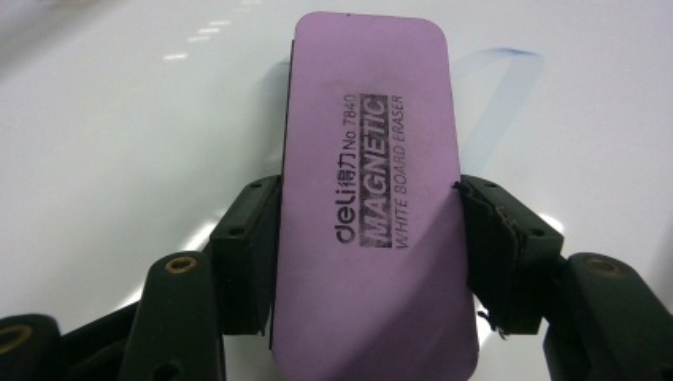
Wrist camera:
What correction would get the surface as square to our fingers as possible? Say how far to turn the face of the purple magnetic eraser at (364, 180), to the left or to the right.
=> Turn it left by 4 deg
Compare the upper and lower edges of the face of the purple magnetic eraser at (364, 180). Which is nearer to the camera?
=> Lower
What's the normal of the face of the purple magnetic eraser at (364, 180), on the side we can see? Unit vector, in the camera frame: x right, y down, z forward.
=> x=0.05, y=-0.31, z=-0.95
